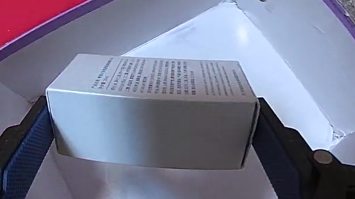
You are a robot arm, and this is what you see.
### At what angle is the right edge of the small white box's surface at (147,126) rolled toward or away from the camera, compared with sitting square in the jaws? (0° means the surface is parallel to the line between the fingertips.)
5 deg toward.

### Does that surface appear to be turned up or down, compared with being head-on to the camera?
Down.

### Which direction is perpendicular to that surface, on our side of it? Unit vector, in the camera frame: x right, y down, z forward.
[0.01, 0.44, -0.90]

